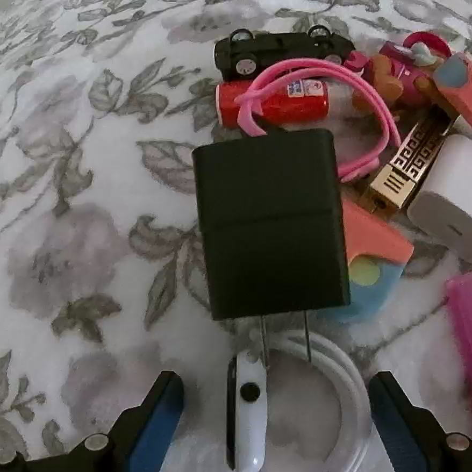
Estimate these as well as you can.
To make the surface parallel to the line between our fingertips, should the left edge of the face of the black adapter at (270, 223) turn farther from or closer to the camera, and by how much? turn it 6° closer to the camera
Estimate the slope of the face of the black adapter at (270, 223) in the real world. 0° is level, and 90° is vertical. 15°
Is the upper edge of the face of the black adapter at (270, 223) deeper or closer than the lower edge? deeper
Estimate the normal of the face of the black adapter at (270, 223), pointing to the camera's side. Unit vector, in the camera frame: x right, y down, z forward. [-0.20, -0.15, -0.97]
